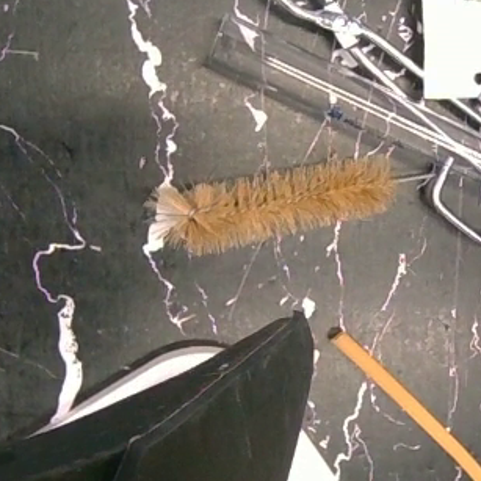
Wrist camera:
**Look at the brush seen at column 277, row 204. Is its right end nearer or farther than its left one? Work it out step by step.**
Ends: right column 393, row 178; left column 150, row 233
Axis, left to right (right, down, forward): x=0.95, y=-0.25, z=0.21
Result: farther

